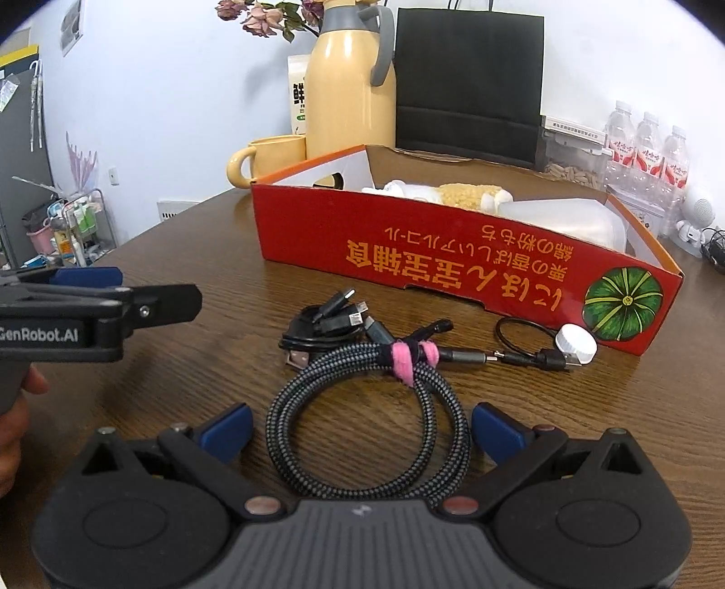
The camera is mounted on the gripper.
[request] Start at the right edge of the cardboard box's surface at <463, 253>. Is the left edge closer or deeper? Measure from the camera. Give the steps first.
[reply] Normal (right, down, forward): (-0.41, 0.54, -0.74)
Result: deeper
